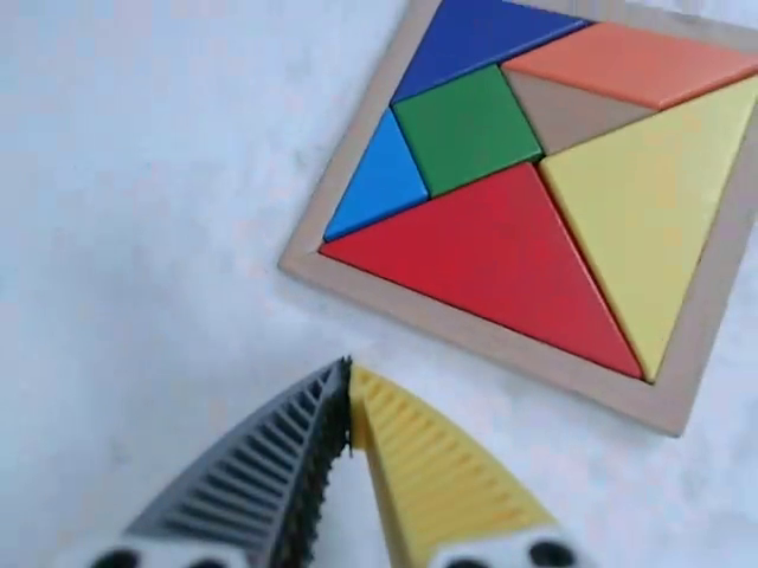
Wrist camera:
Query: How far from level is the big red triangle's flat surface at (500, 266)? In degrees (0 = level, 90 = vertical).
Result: 2 degrees
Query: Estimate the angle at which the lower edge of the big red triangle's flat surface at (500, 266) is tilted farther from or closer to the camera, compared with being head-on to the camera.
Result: 16 degrees closer
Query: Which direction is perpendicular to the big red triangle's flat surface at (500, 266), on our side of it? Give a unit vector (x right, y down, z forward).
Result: x=-0.17, y=-0.25, z=-0.95
